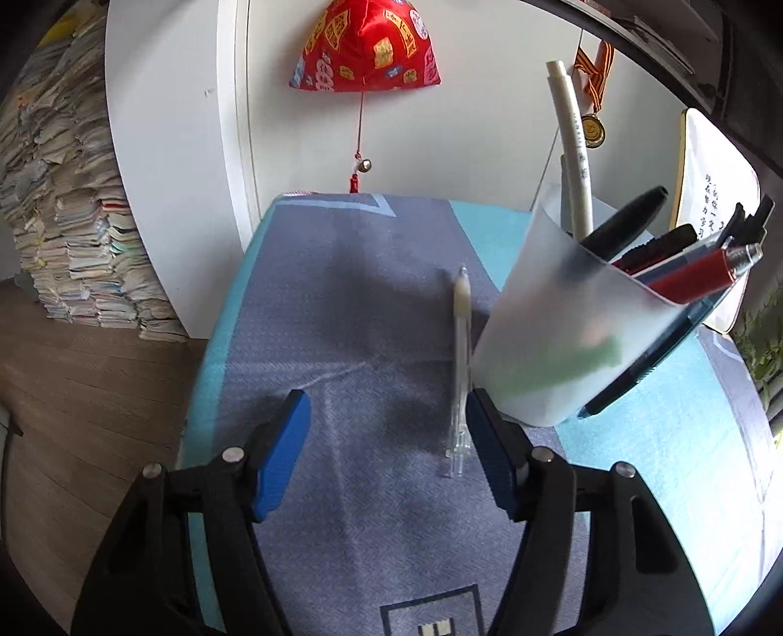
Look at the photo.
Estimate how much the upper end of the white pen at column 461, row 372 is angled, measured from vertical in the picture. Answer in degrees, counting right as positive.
2
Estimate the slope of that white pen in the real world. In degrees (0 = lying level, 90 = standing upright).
3 degrees
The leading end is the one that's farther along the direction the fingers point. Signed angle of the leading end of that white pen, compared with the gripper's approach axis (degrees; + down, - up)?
-35
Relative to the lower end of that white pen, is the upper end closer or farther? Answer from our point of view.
farther
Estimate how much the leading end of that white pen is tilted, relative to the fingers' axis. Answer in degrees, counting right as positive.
10
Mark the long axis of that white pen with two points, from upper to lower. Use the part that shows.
column 461, row 266 and column 455, row 476
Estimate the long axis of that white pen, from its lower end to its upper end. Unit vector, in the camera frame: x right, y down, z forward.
(0.15, -0.76, 0.63)
